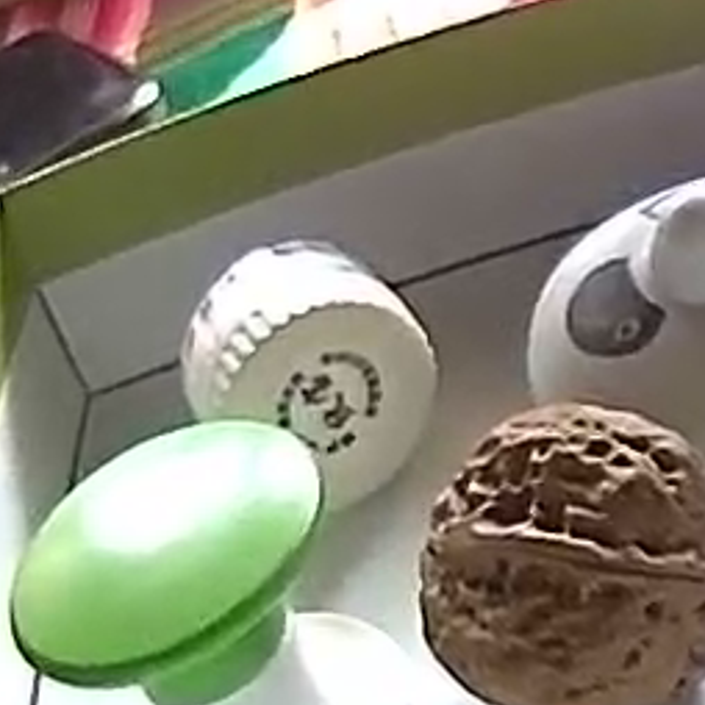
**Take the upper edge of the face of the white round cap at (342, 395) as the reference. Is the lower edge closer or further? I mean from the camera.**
Further

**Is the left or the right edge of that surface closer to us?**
Left

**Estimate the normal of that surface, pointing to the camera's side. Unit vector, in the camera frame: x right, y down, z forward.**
[0.32, 0.37, -0.87]

